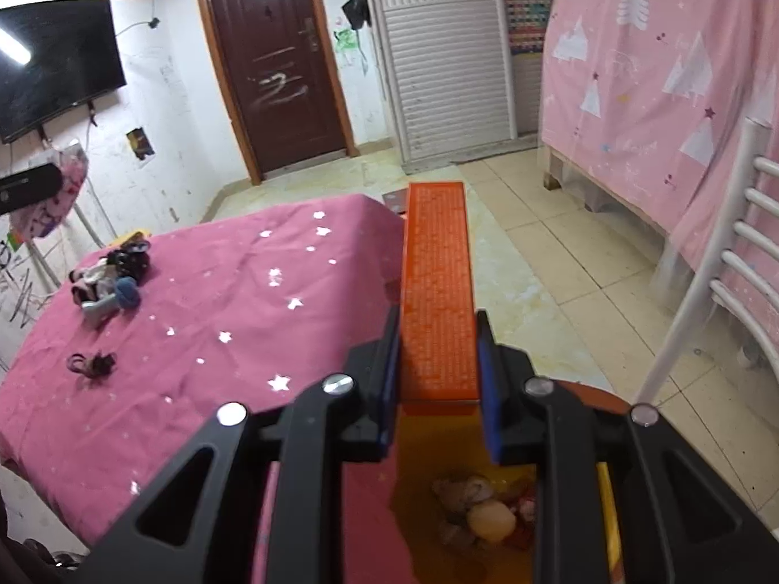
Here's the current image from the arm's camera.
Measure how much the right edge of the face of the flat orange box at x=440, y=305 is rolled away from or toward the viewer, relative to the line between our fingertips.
2 degrees toward the viewer
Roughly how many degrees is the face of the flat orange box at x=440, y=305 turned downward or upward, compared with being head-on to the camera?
28 degrees upward
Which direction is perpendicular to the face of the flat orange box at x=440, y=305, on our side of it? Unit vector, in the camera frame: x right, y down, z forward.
x=-0.13, y=-0.50, z=-0.86
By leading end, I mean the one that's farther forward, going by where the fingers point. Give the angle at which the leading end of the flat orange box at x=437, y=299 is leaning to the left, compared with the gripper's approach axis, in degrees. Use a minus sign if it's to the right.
1
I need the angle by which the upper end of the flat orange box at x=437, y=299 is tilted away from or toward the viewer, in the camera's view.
33 degrees away from the viewer
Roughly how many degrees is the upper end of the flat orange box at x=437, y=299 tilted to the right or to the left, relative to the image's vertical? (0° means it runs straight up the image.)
1 degree to the left
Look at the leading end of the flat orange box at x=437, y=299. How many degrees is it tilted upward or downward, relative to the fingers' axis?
36 degrees upward
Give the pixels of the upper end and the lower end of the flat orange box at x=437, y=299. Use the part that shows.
x=435, y=182 and x=439, y=416
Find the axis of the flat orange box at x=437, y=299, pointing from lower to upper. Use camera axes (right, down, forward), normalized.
x=0.06, y=-0.87, z=0.50
